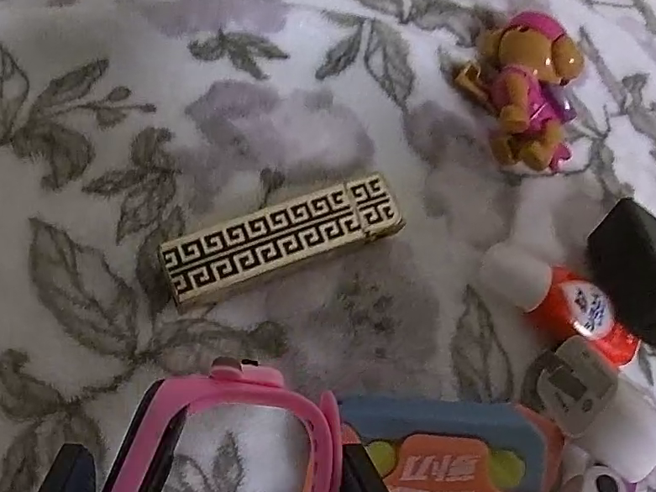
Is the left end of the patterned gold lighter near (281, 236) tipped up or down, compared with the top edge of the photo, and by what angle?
down by 21 degrees
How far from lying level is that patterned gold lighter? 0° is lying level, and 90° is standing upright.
1 degree
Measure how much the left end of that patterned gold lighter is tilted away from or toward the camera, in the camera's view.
toward the camera by 18 degrees
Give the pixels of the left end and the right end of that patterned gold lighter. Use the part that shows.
(167, 280) and (395, 194)
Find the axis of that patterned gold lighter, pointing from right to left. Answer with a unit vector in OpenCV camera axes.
[-0.87, 0.34, -0.36]
